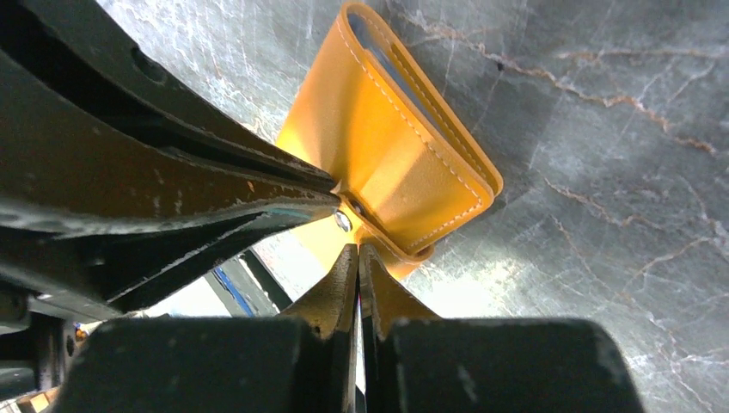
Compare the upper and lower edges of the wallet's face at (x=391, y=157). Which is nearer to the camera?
Upper
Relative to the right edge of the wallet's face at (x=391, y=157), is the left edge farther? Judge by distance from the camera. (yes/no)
Yes
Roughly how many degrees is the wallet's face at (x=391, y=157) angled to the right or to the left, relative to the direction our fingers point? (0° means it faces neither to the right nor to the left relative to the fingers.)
41° left
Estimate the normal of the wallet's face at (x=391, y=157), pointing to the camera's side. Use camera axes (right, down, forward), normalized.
x=-0.63, y=0.41, z=-0.65
